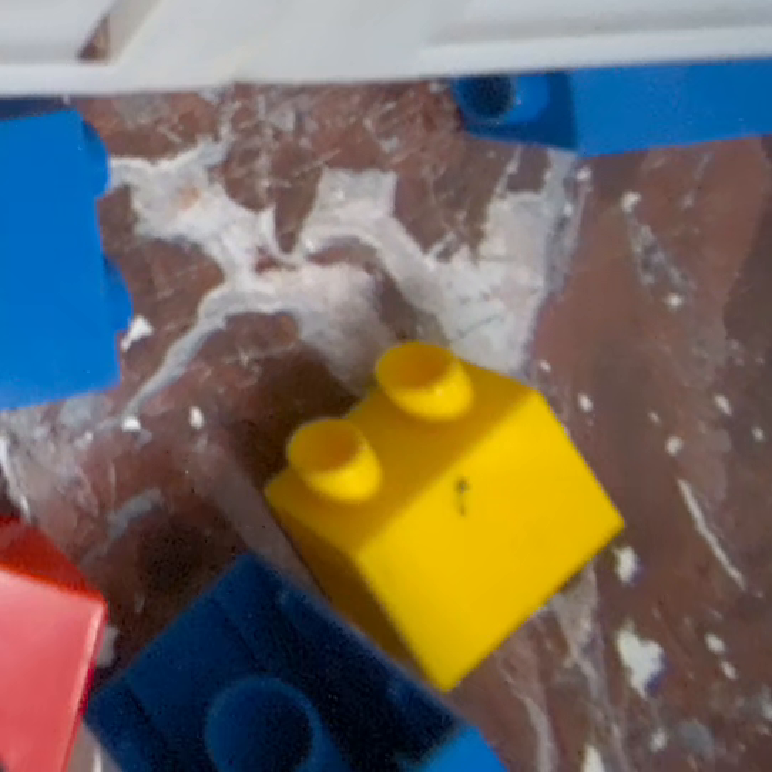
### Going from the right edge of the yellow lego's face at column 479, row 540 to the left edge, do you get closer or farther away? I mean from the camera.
Closer

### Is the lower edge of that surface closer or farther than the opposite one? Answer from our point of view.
Farther

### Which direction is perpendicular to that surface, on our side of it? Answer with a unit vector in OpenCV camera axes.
x=0.66, y=0.28, z=-0.70

